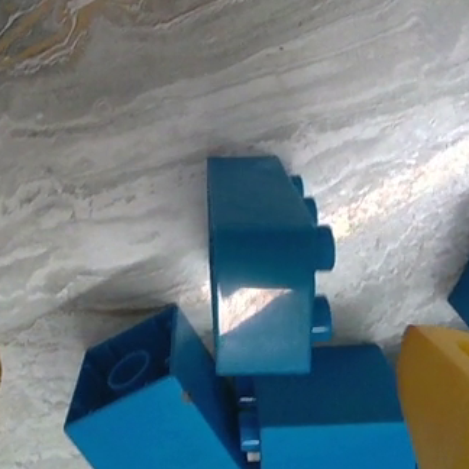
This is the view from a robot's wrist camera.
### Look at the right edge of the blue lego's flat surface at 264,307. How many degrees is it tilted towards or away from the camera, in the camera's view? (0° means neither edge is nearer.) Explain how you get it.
Normal (right, down, forward): (0.07, 0.38, -0.92)
Result: 8° away

